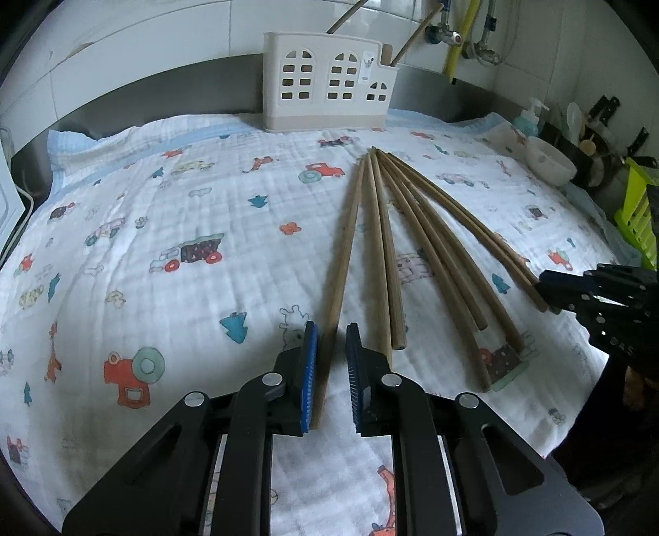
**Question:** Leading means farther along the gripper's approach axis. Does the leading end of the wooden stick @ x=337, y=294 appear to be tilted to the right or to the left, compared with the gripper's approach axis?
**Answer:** Right

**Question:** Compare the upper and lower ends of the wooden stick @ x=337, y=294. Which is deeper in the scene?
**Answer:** Upper

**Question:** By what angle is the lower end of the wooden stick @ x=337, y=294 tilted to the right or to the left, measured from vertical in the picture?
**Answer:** 11° left

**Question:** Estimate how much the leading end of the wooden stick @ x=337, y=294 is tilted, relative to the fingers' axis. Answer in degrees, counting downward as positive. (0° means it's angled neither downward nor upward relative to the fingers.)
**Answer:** -35

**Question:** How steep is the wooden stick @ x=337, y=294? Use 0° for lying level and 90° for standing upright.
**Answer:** 1°

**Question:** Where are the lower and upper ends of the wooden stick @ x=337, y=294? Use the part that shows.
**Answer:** x=311, y=428 and x=361, y=158

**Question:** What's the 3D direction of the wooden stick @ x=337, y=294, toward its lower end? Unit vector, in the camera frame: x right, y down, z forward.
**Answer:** [-0.17, 0.76, -0.63]

